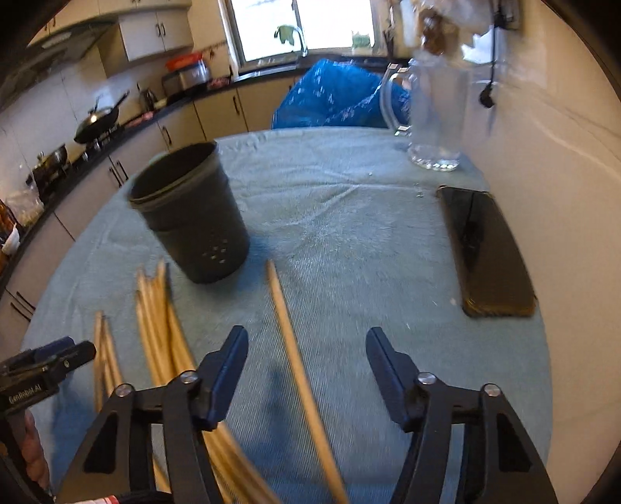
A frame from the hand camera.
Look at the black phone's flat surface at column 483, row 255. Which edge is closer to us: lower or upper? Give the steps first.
Normal (right, down, forward): (-0.18, -0.66, -0.73)
Result: the lower edge

